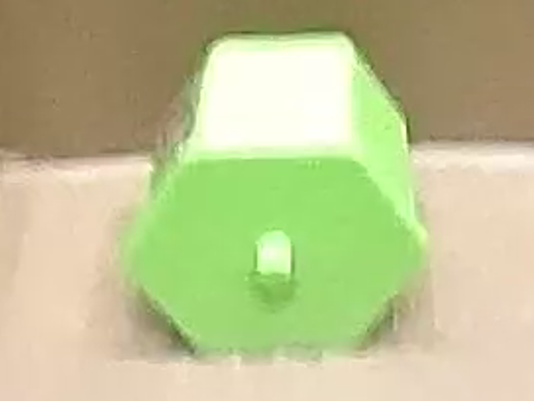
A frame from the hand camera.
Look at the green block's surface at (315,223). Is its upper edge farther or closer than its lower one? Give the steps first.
Normal (right, down, forward): x=-0.08, y=0.52, z=-0.85
Result: closer

